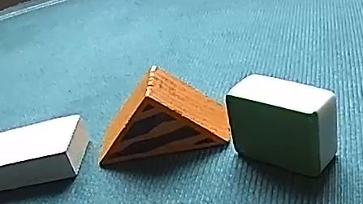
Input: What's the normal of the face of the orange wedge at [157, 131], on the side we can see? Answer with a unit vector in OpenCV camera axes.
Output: (-0.04, 0.47, -0.88)
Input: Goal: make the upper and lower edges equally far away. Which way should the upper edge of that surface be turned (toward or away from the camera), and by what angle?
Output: turn it away from the camera by 31 deg
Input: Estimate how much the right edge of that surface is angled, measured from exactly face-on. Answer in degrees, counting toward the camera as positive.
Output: 5
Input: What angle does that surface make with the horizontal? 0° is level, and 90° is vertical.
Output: 88 deg
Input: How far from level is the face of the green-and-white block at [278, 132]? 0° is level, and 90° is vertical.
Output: 88 deg
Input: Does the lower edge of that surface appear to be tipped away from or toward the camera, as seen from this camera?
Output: away from the camera
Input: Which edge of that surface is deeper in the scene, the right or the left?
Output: the left edge
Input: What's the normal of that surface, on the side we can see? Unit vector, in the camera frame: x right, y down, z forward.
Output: (-0.62, 0.47, -0.63)
